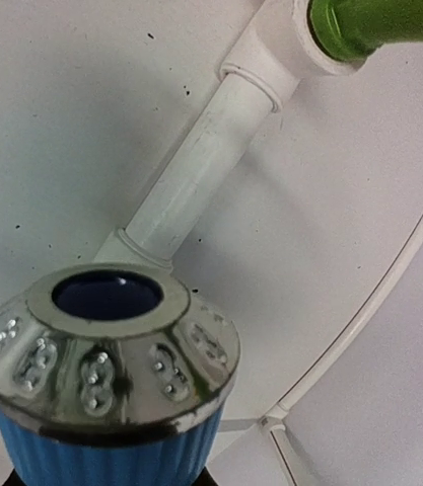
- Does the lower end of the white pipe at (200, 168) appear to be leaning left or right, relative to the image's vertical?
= Left.
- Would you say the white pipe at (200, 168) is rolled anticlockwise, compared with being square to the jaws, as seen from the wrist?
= No.
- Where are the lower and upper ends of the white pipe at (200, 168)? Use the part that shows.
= (143, 249) and (255, 85)
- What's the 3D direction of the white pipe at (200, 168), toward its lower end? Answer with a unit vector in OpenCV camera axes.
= [-0.59, 0.80, 0.13]
